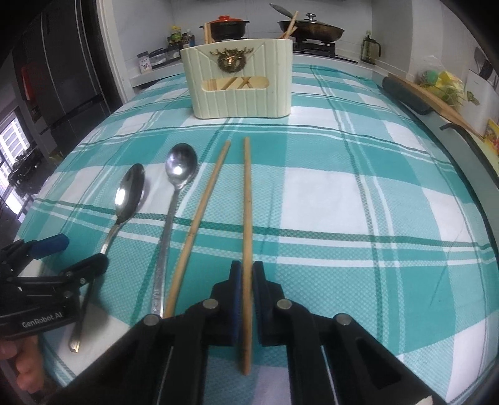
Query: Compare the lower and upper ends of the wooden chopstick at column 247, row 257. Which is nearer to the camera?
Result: lower
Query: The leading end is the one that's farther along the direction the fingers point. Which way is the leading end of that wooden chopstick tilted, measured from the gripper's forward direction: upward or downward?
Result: up
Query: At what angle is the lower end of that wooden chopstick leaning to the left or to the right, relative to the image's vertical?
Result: 0 degrees
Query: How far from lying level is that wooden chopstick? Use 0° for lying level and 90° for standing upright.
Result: 0 degrees
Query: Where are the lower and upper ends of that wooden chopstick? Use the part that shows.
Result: column 247, row 374 and column 247, row 137
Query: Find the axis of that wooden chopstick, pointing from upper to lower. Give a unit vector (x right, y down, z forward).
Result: (0.01, 0.76, -0.65)
